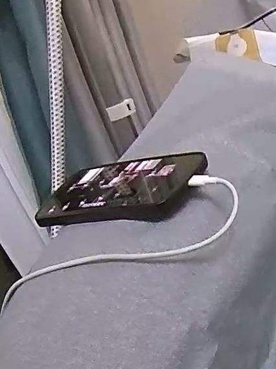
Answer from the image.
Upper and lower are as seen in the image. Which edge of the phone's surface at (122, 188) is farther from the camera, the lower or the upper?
Upper
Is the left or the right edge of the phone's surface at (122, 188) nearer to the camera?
Right
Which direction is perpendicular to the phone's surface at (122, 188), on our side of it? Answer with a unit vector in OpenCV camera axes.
x=-0.39, y=-0.82, z=-0.42
